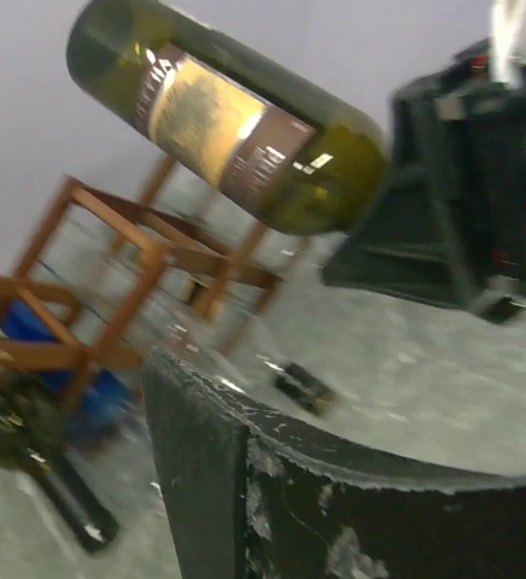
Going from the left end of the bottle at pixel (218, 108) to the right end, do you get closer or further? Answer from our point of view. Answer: Closer.
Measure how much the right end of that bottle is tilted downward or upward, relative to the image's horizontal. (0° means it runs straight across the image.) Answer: 32° downward.
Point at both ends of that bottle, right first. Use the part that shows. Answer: (370, 204) and (76, 20)
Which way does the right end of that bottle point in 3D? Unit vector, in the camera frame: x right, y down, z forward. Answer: (0.75, 0.65, -0.12)
